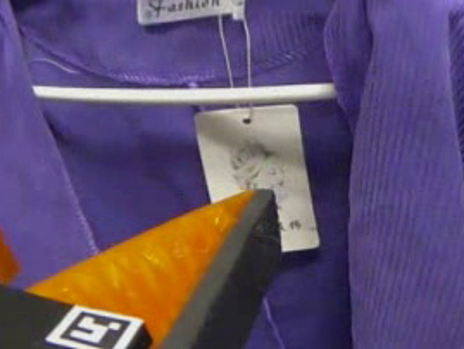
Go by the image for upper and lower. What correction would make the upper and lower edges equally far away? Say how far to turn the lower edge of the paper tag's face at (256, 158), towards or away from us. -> turn it 17 degrees towards us
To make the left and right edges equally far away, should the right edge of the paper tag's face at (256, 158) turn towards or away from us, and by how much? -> turn it 5 degrees away from us
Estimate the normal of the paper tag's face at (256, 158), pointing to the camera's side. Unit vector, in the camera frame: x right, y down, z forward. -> (-0.12, 0.32, -0.94)
